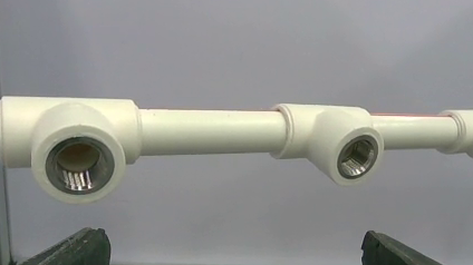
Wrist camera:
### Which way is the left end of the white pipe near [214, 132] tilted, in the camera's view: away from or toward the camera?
toward

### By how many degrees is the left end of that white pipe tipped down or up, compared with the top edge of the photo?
1° down

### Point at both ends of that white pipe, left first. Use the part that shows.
[141, 133] and [286, 132]

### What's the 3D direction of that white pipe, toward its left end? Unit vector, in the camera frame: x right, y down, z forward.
[-0.88, 0.01, -0.47]

